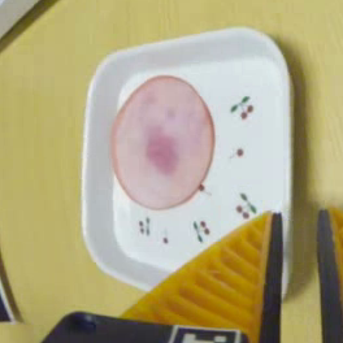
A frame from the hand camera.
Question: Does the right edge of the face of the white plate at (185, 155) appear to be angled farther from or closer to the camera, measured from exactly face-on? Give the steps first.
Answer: Normal (right, down, forward): x=-0.69, y=0.02, z=-0.73
Result: closer to the camera

